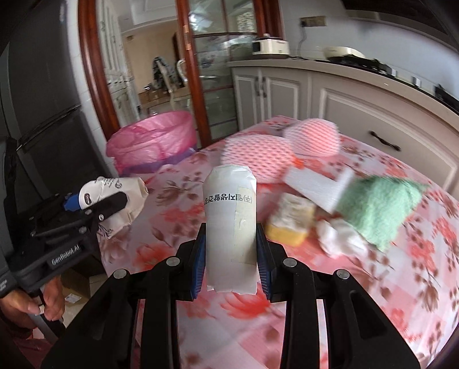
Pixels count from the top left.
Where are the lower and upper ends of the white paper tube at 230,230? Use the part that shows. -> 233,295 and 226,164
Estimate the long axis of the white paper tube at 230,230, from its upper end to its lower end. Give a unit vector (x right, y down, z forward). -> [0.05, 0.94, -0.35]
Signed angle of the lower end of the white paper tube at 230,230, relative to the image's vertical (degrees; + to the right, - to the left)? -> 3
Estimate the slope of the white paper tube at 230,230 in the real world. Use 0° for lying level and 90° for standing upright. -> 30°.
